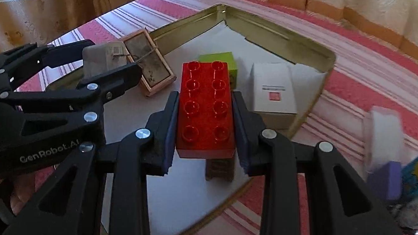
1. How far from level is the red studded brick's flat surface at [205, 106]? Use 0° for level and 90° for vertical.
8°
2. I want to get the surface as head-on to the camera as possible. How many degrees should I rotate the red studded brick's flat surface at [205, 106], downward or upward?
Turn it 28° downward
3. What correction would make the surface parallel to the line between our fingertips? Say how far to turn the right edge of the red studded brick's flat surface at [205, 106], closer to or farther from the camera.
0°
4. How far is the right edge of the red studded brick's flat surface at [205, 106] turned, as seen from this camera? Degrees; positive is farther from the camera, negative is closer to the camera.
0
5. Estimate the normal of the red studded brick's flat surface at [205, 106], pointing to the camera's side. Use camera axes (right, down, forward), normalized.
(0.02, -0.42, -0.91)
